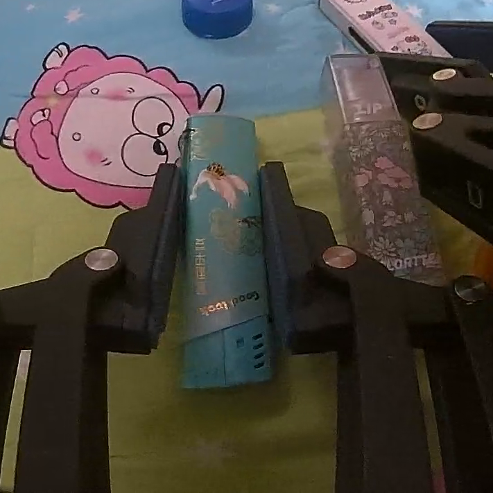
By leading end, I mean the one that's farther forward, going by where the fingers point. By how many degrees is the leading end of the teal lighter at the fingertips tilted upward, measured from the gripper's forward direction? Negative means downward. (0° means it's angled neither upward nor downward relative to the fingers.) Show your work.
Ends: upper (220, 114); lower (229, 387)
Axis, lower to upper (right, down, forward): (-0.06, -0.94, 0.33)
Fingers: (-0.06, -0.64, 0.77)
Result: 31
